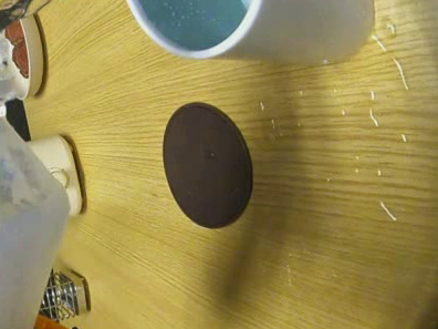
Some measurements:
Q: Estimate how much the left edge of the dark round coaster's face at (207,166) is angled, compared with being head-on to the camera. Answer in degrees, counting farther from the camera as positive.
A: 46
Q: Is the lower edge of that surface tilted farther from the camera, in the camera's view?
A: yes
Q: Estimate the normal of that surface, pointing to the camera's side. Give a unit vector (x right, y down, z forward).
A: x=-0.69, y=0.16, z=-0.71
